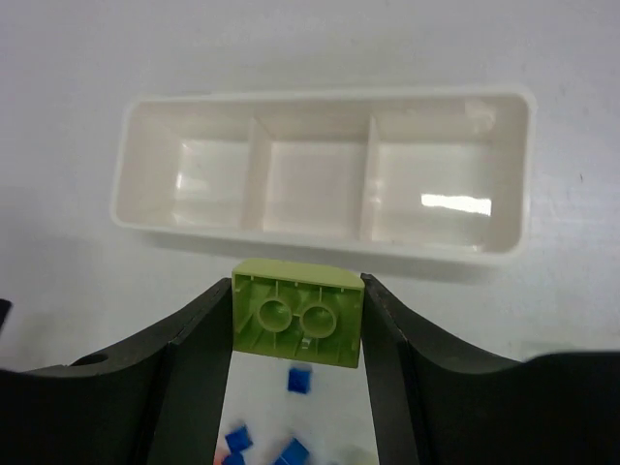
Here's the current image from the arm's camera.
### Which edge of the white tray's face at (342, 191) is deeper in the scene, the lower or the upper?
The upper edge.

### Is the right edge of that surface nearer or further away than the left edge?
Nearer.

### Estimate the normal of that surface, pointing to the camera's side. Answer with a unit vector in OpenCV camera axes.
[-0.31, -0.10, -0.95]

